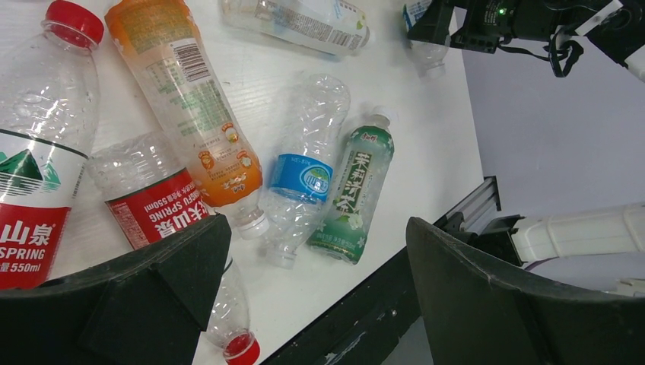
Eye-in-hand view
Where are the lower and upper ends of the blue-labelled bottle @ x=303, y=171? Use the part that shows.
x=277, y=266 and x=330, y=75

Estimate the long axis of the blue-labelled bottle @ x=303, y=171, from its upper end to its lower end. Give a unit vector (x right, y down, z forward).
x=-0.25, y=0.95, z=-0.21

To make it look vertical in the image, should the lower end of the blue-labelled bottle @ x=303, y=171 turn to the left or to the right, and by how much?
turn it 15° to the right

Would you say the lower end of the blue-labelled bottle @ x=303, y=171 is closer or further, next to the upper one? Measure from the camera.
closer

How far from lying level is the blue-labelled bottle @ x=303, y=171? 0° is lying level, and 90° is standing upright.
2°

